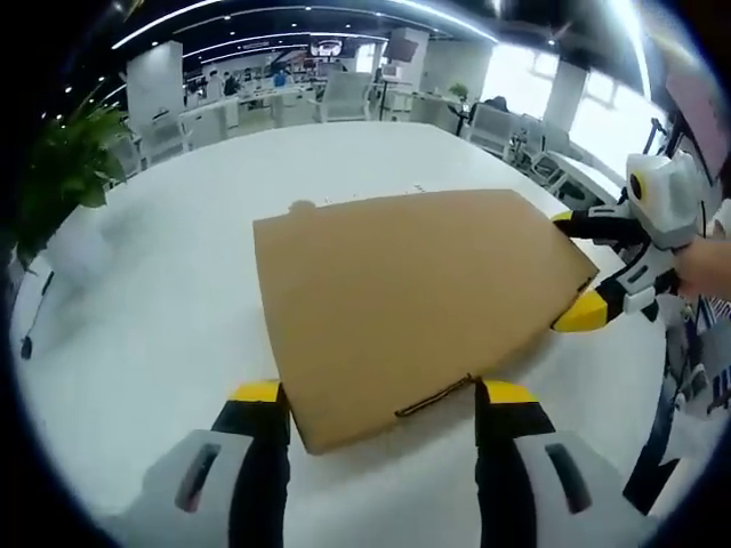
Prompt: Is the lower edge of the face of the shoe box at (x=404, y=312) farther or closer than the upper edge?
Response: closer

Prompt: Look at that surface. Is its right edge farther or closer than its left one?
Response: farther

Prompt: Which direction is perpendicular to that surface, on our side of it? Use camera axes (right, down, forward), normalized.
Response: [0.09, -0.64, -0.77]

